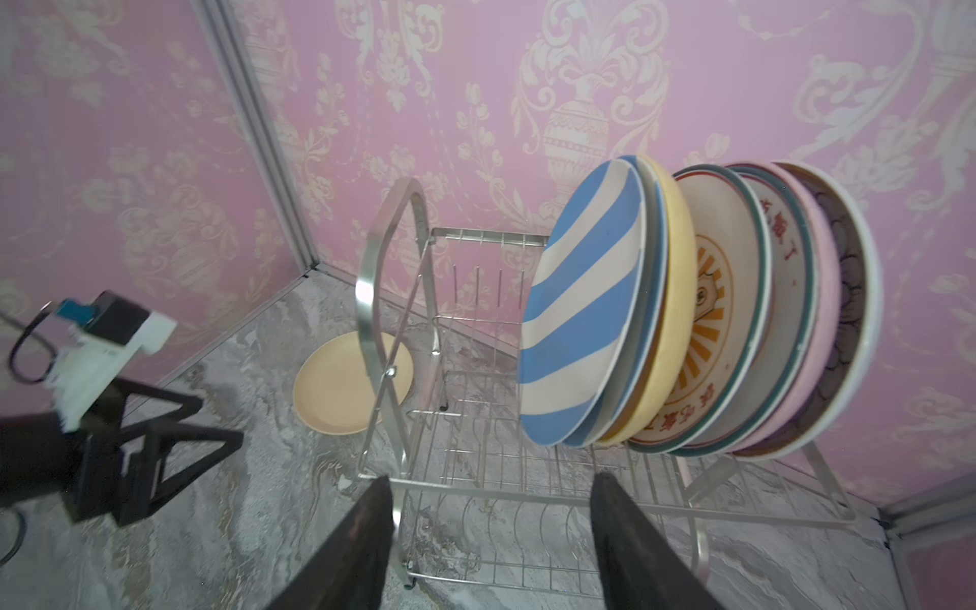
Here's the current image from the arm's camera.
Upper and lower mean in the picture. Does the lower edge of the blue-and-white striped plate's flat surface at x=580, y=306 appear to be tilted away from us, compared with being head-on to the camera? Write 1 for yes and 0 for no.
0
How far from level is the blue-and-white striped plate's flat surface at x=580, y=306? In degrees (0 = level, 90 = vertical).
75°.
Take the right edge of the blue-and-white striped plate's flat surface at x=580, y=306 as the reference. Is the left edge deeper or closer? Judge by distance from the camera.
Deeper.
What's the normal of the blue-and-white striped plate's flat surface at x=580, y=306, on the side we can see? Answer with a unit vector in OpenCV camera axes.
(-0.95, -0.28, -0.14)
